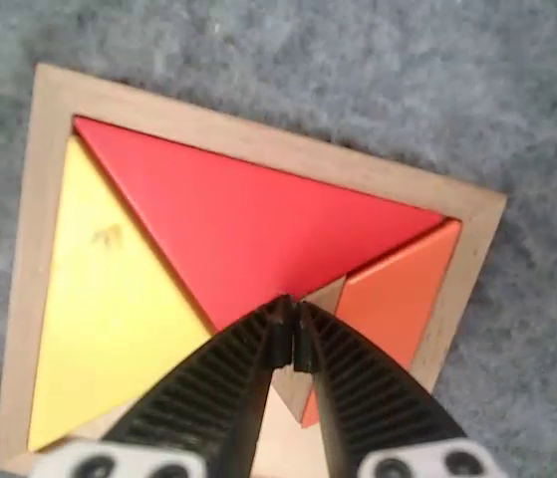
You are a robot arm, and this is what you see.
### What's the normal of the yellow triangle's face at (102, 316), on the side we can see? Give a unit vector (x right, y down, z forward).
x=-0.11, y=0.27, z=-0.96

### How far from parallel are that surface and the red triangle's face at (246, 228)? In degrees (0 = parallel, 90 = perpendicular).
4°

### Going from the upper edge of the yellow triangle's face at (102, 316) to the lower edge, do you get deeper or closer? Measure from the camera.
Deeper

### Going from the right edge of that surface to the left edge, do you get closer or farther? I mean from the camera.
Farther

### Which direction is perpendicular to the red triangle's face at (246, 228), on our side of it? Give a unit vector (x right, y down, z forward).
x=-0.05, y=0.26, z=-0.97

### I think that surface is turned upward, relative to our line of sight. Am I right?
No

